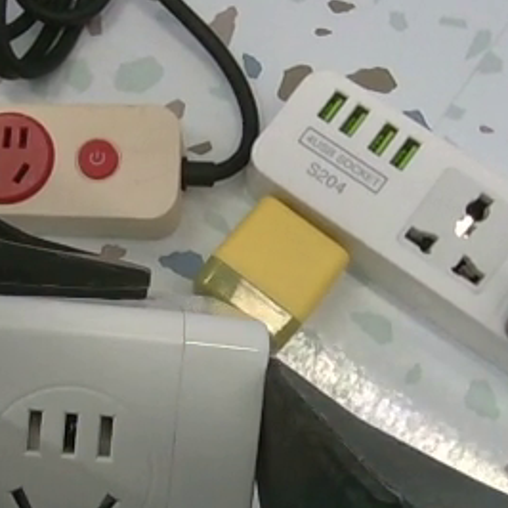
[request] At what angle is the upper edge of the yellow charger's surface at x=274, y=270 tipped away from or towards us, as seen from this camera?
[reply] 14° away
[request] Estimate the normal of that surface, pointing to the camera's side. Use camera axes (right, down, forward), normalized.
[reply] x=0.08, y=-0.26, z=-0.96
